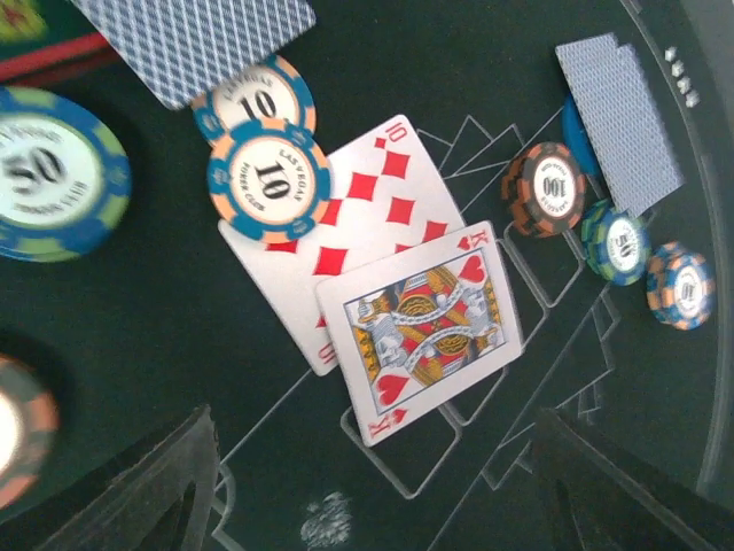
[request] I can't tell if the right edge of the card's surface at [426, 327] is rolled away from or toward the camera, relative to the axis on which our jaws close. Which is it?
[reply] Away
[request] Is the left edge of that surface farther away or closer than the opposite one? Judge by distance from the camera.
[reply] Closer
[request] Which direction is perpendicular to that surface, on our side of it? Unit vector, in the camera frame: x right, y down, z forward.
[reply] x=0.48, y=-0.05, z=-0.87
